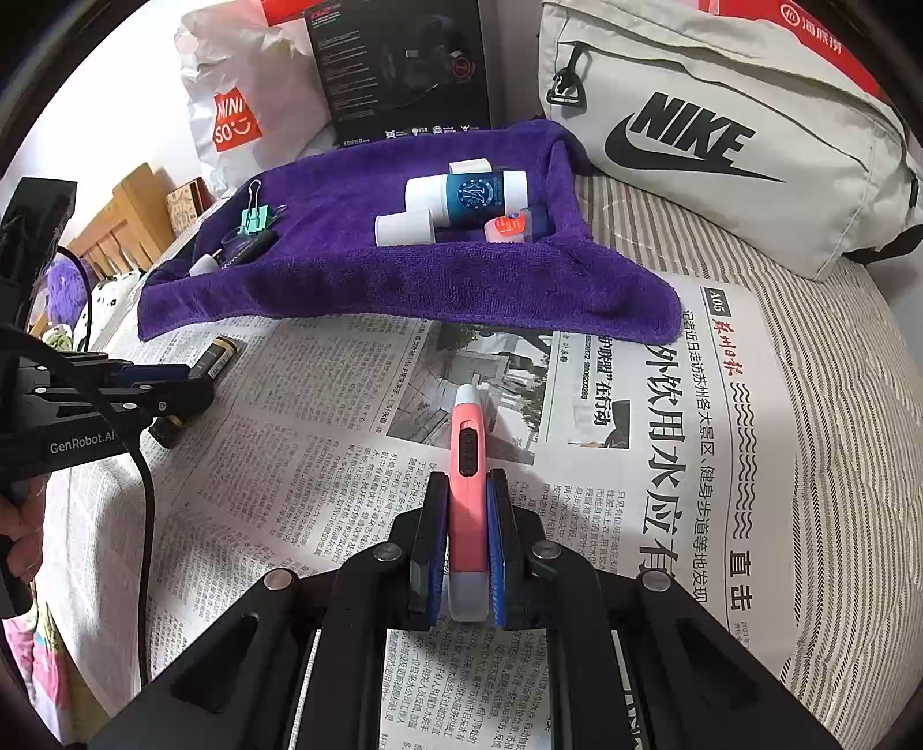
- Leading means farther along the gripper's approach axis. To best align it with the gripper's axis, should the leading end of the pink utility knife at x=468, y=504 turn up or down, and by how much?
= turn it 39 degrees down
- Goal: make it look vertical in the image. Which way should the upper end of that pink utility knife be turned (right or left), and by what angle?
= 0 degrees
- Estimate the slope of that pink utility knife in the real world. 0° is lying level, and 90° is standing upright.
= 2 degrees
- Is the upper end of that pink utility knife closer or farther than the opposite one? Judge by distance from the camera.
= farther
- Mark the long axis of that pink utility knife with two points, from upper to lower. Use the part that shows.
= x=468, y=384 and x=469, y=622
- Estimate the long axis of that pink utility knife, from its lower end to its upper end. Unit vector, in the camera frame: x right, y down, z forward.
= x=0.01, y=-0.78, z=0.63
